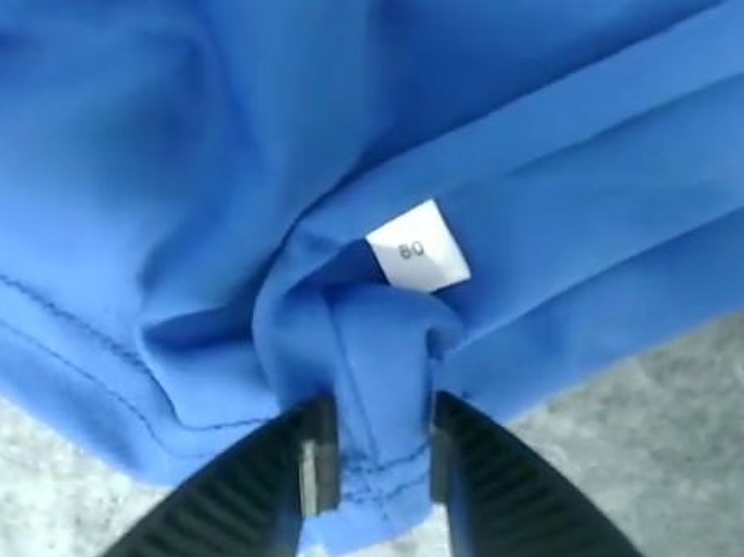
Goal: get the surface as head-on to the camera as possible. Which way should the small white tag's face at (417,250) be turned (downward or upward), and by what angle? Turn it up by 21°.
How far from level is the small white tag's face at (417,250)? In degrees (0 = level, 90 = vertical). 4°.
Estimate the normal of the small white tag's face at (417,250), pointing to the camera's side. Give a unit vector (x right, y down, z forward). x=0.00, y=0.39, z=-0.92
